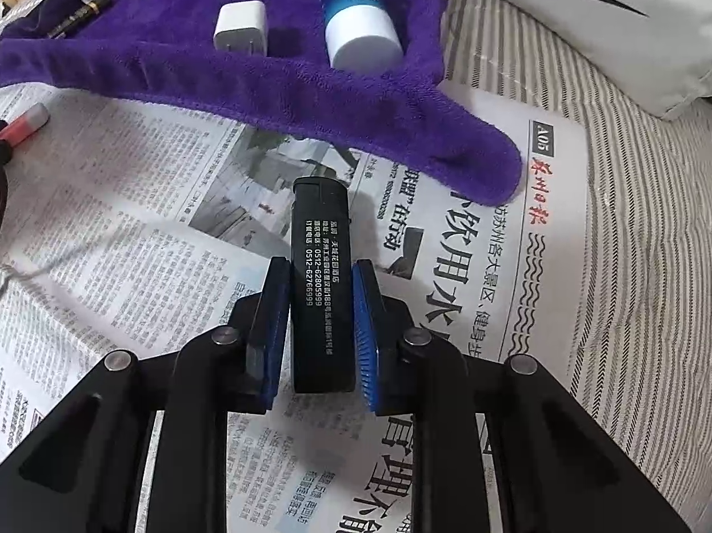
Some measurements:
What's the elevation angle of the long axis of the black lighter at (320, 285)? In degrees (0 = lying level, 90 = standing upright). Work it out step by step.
Ends: upper (320, 176); lower (321, 393)
Axis, lower to upper (right, down, forward): (-0.04, -0.97, 0.24)
Up: (0.07, -0.27, -0.96)
Result: 2°

